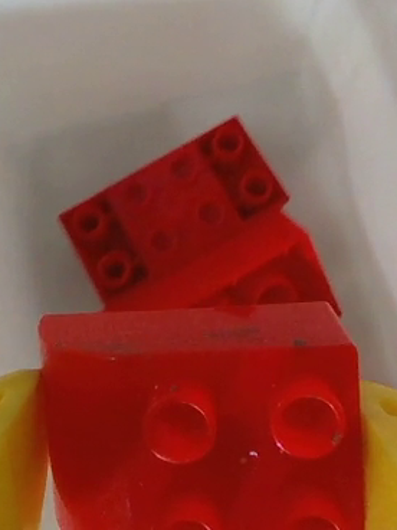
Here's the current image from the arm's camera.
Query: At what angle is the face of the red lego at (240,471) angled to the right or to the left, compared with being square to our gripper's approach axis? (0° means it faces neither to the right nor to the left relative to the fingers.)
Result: Left by 3°.
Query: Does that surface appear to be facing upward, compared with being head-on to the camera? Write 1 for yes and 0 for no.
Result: 0
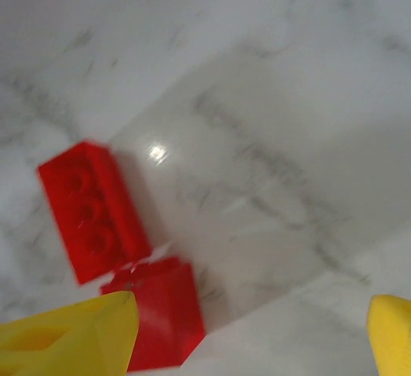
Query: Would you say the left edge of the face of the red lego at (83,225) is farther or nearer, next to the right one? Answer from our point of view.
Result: Farther.
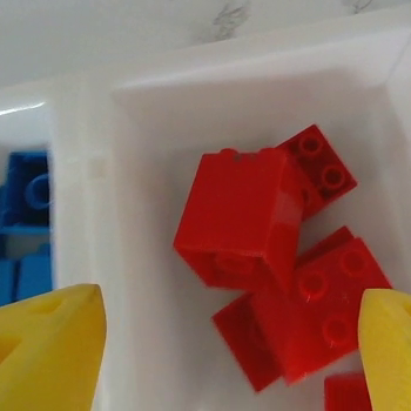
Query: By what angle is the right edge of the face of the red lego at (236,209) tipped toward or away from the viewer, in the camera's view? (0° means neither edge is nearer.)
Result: Toward by 17°.
